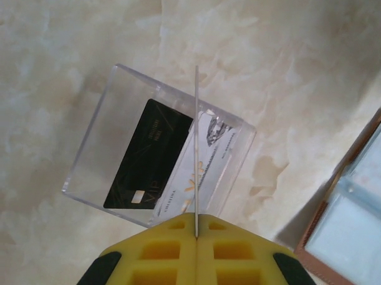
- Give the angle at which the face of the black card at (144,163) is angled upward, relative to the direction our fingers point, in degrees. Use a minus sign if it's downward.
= 2
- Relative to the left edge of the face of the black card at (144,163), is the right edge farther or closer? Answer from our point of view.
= Farther
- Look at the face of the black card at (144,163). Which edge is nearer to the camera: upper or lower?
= Upper
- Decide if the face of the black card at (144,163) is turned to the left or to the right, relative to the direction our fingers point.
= Right
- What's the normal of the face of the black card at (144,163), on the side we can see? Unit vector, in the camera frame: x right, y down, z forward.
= x=0.64, y=0.33, z=-0.70
